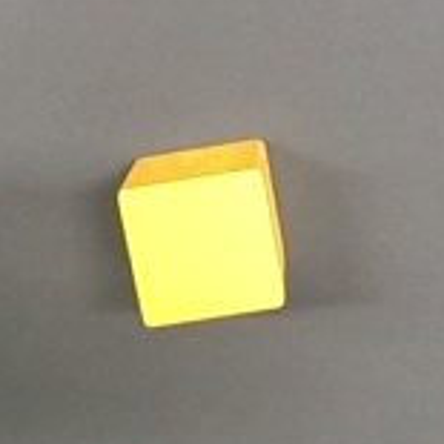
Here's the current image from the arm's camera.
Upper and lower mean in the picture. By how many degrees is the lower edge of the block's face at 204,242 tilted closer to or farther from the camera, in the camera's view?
16° farther

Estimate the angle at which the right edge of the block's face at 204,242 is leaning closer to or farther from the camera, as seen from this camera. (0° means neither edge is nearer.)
1° closer

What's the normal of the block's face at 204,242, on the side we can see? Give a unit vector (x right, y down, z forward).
[0.01, 0.25, -0.97]

